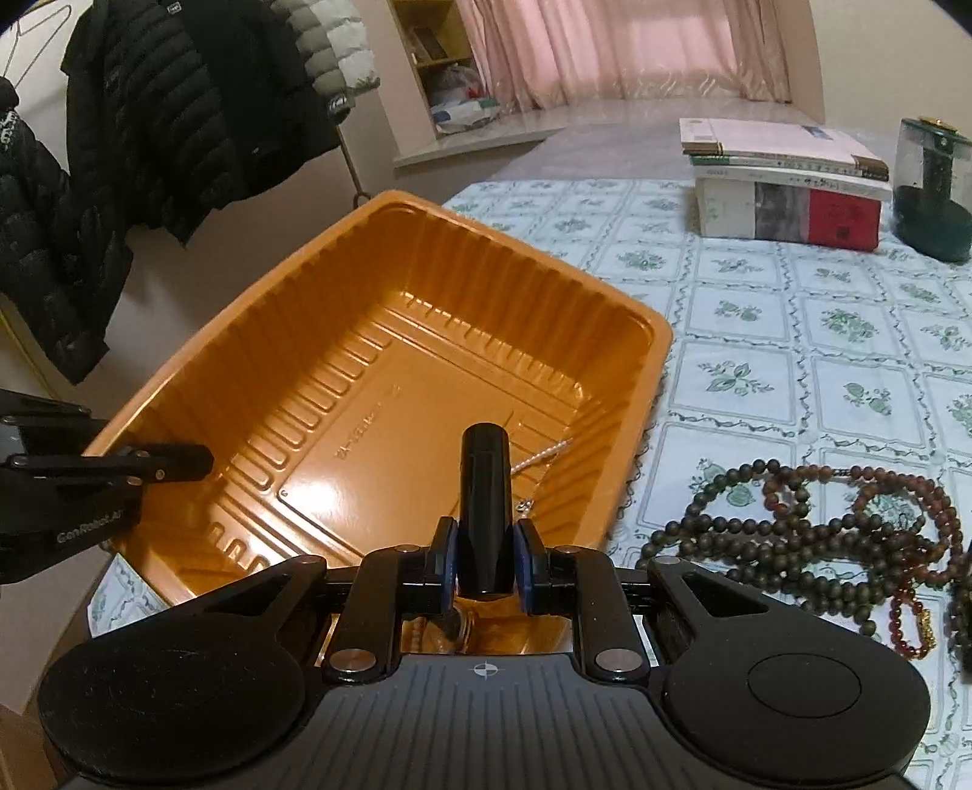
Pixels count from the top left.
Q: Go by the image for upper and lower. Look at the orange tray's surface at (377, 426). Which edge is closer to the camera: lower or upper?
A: Lower.
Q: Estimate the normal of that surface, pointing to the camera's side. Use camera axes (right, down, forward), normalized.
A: (0.23, -0.53, -0.82)
